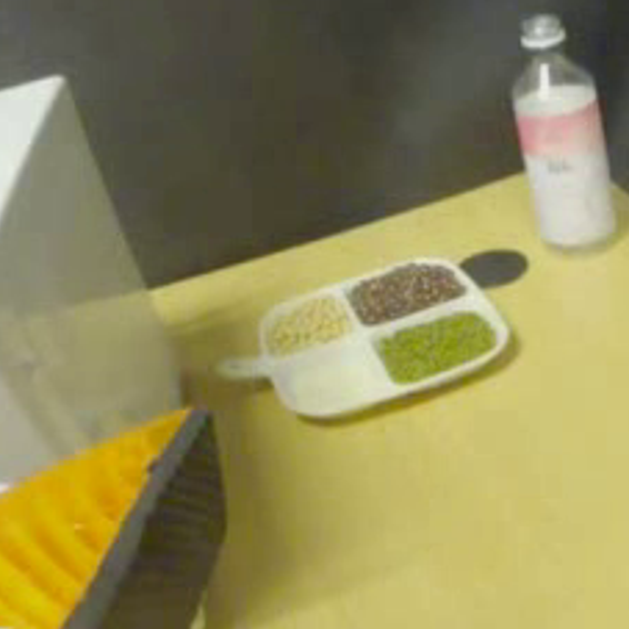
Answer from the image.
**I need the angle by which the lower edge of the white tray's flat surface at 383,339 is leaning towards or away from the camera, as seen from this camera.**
towards by 49°

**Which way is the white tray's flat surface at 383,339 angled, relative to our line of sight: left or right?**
left

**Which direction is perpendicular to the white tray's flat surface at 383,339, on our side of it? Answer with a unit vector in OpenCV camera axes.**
x=-0.31, y=-0.75, z=-0.59

